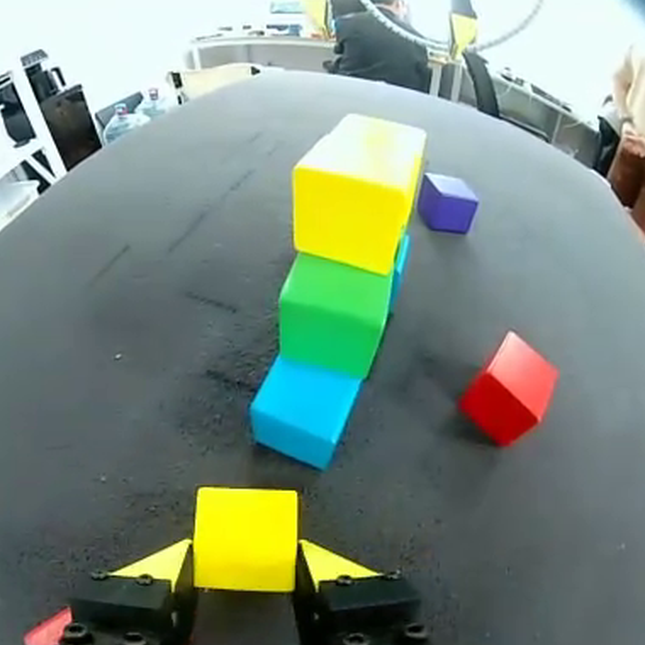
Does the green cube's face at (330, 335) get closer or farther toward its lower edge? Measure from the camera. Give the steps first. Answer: Normal (right, down, forward): [-0.21, 0.68, -0.71]
Result: Farther
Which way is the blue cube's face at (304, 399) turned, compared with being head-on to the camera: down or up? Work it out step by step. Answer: Normal (right, down, forward): [0.08, -0.55, -0.83]
Result: Up
